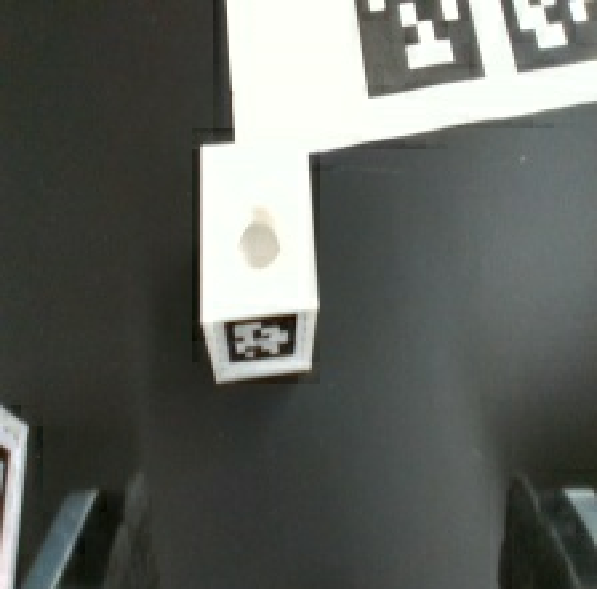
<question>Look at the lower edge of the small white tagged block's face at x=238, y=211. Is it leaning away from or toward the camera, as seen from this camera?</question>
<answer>Toward</answer>
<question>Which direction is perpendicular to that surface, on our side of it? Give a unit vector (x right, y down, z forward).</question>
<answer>x=0.02, y=-0.42, z=-0.91</answer>
